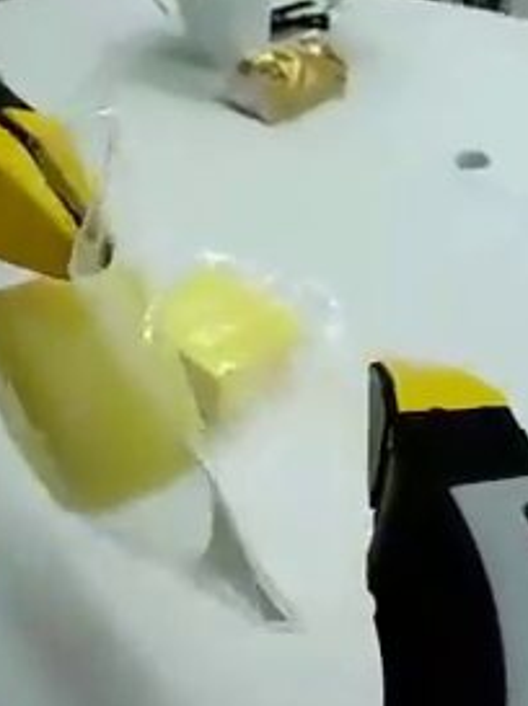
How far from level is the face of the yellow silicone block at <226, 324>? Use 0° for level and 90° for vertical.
1°
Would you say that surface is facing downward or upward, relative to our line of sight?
upward
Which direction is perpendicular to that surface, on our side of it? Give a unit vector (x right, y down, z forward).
(-0.04, -0.66, -0.75)
